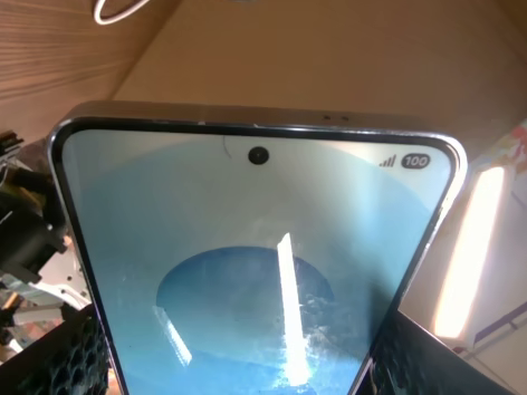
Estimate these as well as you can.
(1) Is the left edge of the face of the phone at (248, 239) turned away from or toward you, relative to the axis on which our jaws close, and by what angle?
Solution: away from me by 1 degree
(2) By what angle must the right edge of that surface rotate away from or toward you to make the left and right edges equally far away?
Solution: 0 degrees
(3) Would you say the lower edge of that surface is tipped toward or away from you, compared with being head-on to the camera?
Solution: away from me
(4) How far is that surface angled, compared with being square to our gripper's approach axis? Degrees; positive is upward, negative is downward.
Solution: -7
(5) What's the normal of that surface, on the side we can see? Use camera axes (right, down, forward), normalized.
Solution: [0.04, 0.55, -0.84]
